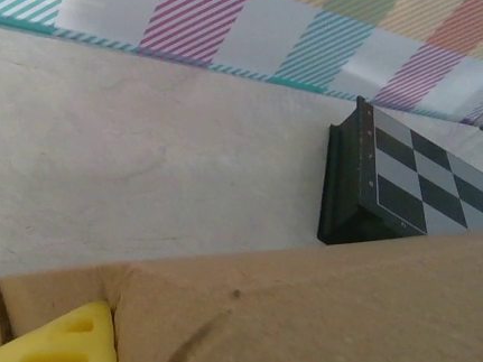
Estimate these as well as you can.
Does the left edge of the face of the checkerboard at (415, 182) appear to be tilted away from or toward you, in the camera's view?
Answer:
Toward me
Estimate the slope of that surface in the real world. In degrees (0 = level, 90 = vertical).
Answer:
0°
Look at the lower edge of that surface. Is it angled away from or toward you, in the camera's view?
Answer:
Toward me
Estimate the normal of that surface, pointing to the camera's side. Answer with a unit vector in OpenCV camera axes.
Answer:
[0.53, -0.63, -0.57]
